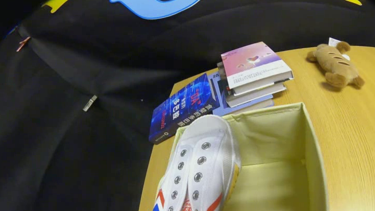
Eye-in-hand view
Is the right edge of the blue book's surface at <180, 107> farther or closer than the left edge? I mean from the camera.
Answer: closer
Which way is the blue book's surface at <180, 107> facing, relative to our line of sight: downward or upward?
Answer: upward
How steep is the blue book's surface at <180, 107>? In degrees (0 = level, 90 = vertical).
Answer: 9°
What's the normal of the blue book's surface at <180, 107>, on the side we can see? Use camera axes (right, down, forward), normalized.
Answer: (-0.69, -0.54, -0.48)
